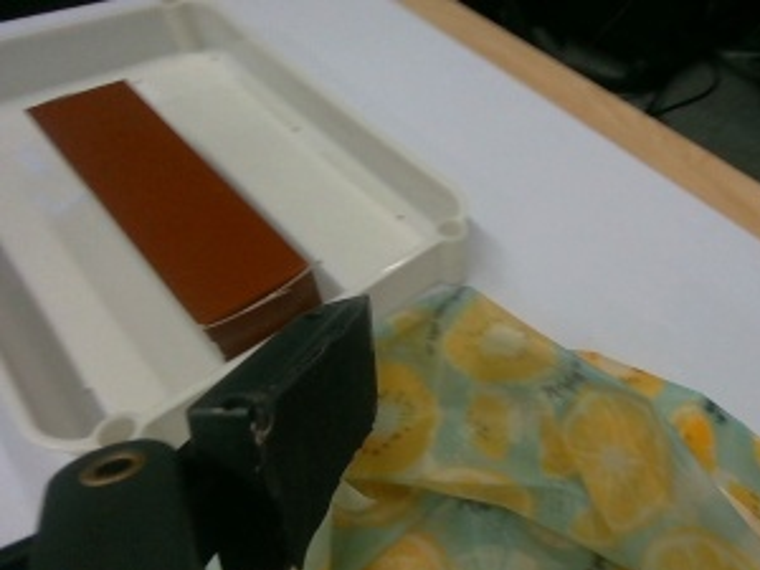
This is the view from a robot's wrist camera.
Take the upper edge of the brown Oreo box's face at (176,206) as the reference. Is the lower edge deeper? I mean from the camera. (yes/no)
No
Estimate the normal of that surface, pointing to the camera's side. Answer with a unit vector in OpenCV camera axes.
[-0.14, -0.63, -0.76]
